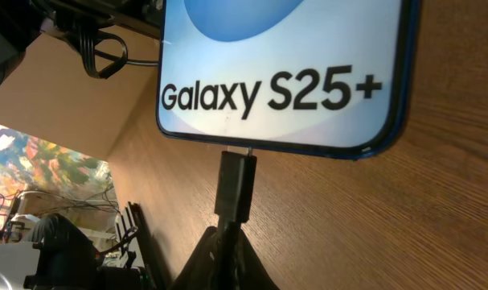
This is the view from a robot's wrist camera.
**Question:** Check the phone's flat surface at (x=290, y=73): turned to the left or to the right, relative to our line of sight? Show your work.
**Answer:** Normal (right, down, forward): [-0.58, -0.04, -0.81]
Result: Left.

